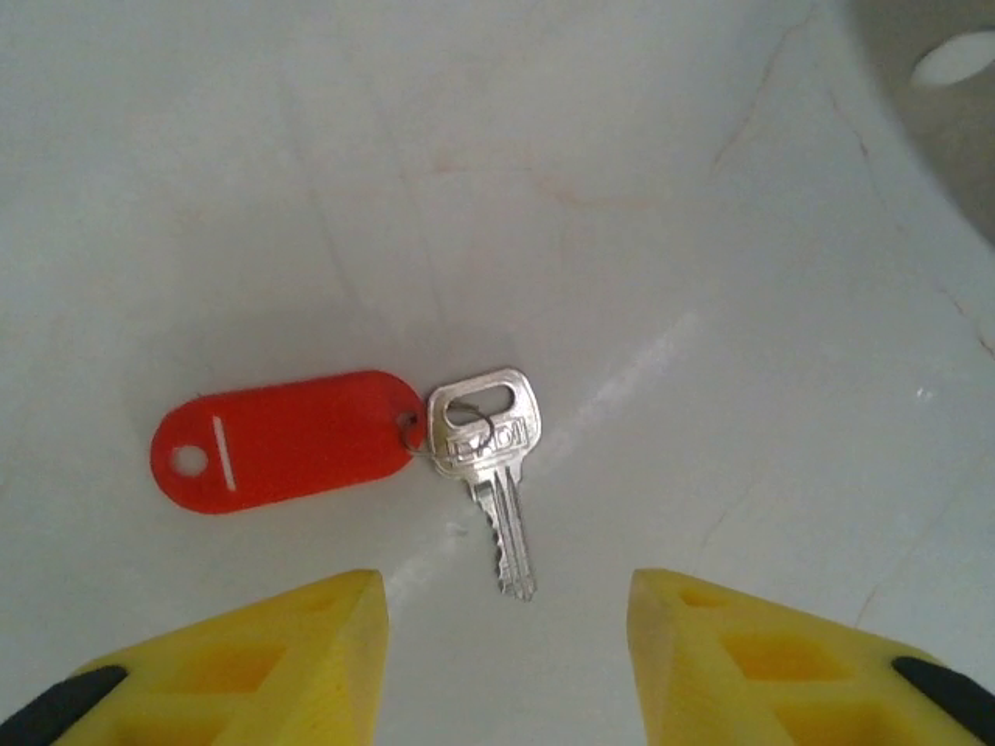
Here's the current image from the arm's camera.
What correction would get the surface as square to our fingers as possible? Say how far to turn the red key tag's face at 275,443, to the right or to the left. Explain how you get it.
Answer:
Normal (right, down, forward): x=0.31, y=0.15, z=-0.94
Fingers: x=0.01, y=-0.43, z=0.90
Result: Turn it 19 deg left.
